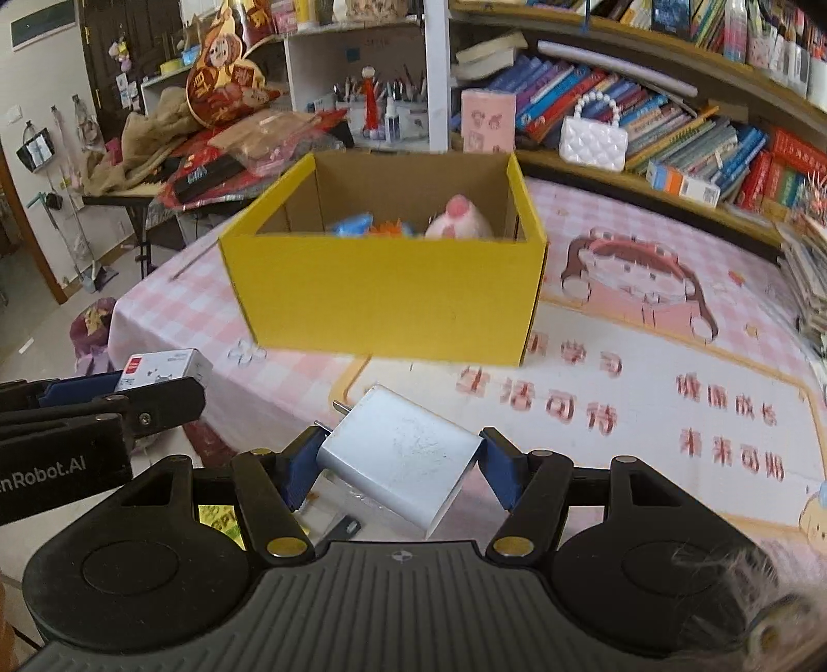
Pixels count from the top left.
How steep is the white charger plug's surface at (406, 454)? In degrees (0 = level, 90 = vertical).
2 degrees.
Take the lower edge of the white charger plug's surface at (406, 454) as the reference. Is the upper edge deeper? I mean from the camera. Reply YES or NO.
YES
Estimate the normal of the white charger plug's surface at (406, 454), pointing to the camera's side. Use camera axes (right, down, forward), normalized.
[0.02, -0.72, -0.70]
